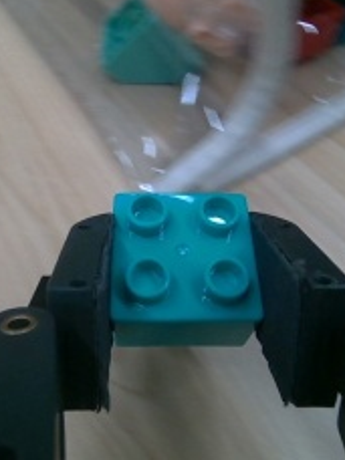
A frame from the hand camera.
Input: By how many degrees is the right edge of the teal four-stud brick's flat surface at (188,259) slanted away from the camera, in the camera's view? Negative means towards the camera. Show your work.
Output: Normal (right, down, forward): [0.05, -0.53, -0.85]
Result: 5
